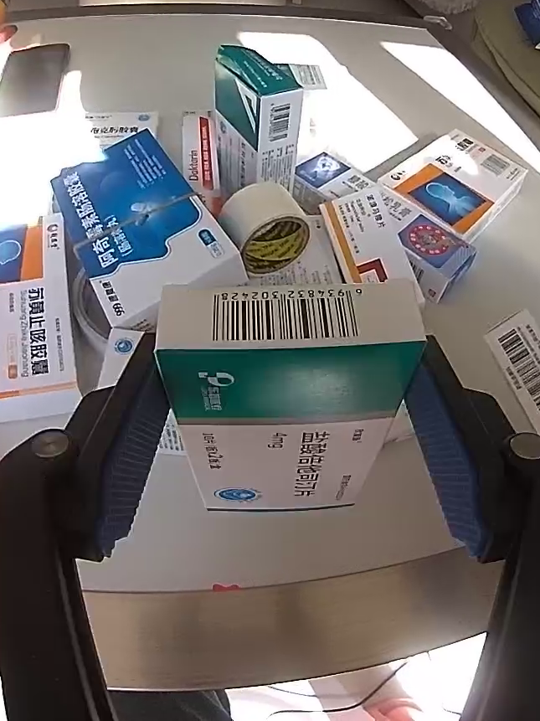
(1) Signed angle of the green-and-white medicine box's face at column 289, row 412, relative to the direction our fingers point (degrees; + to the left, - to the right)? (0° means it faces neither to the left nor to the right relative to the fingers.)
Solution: -3
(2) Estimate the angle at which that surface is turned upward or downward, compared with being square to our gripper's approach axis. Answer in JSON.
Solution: {"direction": "down", "degrees": 24}
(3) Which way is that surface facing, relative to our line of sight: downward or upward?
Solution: Down
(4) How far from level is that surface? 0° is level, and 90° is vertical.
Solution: 88°
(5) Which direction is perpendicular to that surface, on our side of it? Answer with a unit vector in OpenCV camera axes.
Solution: x=0.04, y=0.83, z=-0.56
